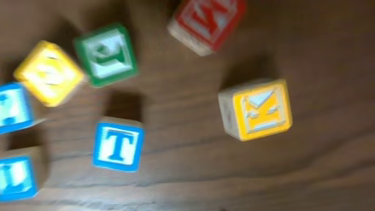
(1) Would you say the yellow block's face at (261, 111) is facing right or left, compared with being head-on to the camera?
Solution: right
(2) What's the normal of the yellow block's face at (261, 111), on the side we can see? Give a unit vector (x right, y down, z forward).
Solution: [0.18, 0.08, -0.98]
